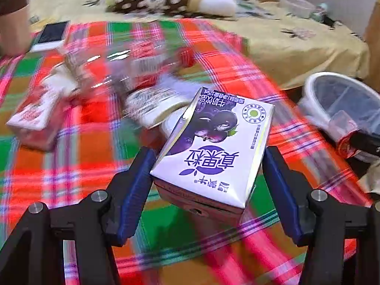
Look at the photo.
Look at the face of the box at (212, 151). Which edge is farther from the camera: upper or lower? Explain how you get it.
Normal (right, down, forward): [-0.11, -0.57, -0.82]
Result: upper
